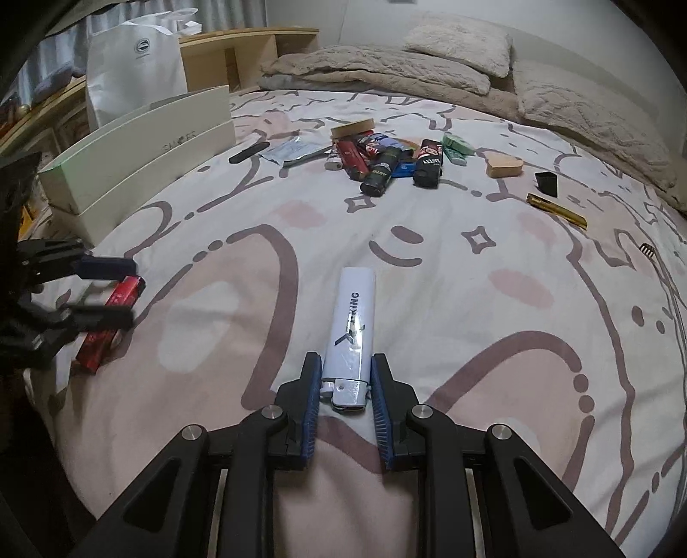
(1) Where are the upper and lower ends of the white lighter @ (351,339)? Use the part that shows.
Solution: (358,267) and (343,411)
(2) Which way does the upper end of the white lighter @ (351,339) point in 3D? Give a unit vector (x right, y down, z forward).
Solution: (0.10, -0.71, 0.69)
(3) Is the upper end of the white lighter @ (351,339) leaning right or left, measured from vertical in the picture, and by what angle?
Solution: 6° right
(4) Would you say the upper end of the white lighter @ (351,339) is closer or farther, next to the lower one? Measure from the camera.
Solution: farther
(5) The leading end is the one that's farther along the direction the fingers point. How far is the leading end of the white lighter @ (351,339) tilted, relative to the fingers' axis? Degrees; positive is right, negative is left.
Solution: 7
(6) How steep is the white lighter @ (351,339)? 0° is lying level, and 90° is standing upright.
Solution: 0°
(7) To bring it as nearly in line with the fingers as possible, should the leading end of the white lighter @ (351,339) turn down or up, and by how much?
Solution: turn it 35° down
